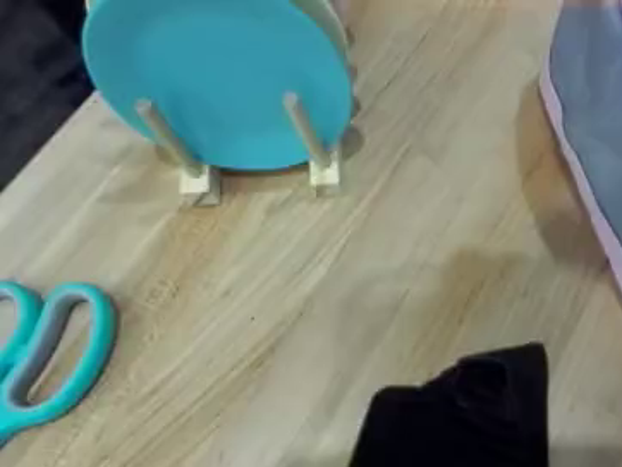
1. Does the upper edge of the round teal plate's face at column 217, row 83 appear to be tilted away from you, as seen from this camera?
no
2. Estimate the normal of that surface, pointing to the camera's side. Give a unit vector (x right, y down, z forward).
x=-0.04, y=0.80, z=-0.60
